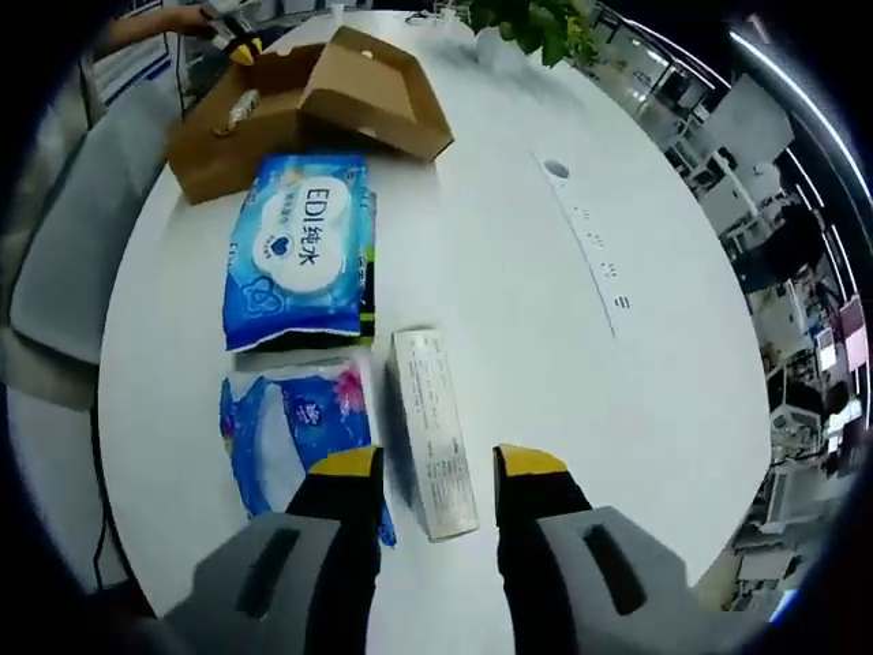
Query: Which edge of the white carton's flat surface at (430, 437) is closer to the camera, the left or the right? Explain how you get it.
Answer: Normal (right, down, forward): x=0.25, y=-0.34, z=-0.91
Result: left
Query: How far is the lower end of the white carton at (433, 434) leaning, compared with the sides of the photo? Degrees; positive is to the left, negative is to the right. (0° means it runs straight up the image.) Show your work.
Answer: Ends: lower (456, 536); upper (412, 329)
Result: -12
